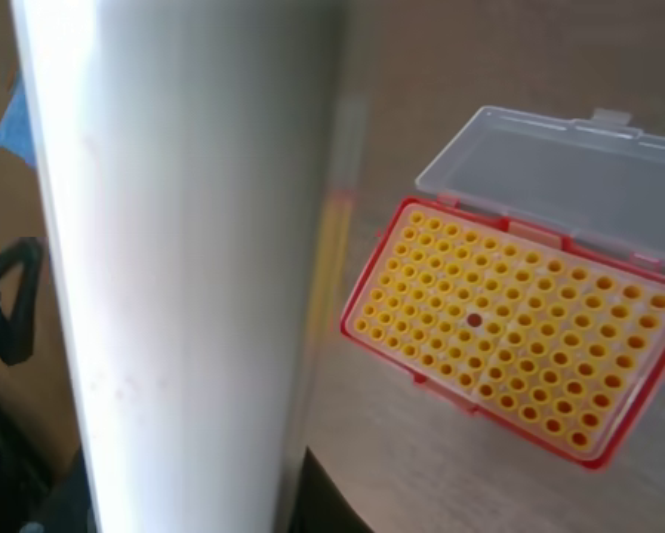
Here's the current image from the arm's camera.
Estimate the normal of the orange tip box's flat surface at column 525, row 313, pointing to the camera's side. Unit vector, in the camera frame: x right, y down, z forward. (-0.35, -0.19, -0.92)
